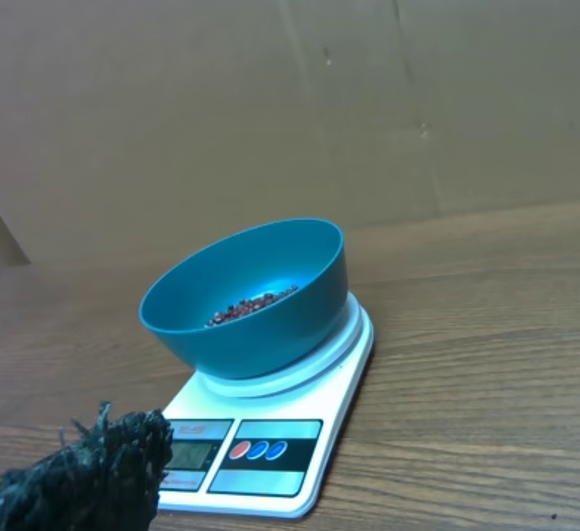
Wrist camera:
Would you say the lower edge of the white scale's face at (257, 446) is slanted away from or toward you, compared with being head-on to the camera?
Toward
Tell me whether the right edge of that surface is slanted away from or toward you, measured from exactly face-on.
Toward
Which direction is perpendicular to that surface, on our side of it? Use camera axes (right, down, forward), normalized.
[-0.37, -0.79, -0.49]
